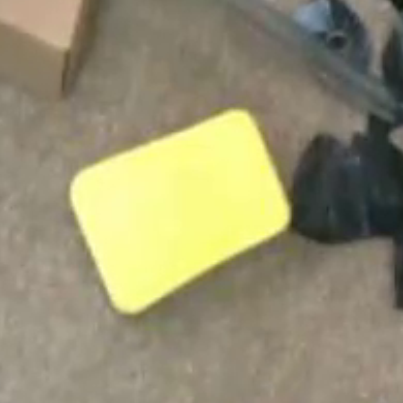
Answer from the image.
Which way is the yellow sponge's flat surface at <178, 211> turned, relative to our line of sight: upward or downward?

upward

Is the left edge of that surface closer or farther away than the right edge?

closer

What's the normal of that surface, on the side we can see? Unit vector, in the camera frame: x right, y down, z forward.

[0.19, -0.23, -0.95]

